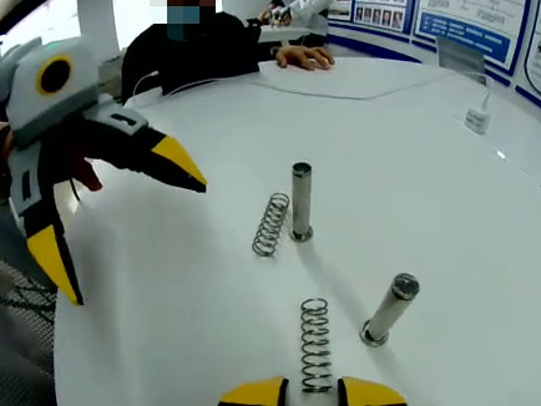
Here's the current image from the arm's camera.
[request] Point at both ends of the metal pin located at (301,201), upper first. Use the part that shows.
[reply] (302,162) and (301,240)
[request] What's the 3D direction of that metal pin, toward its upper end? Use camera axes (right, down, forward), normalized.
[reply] (-0.08, -0.74, -0.67)
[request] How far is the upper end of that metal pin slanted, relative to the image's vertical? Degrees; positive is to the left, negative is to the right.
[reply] -1
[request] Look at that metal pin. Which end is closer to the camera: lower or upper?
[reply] Upper.
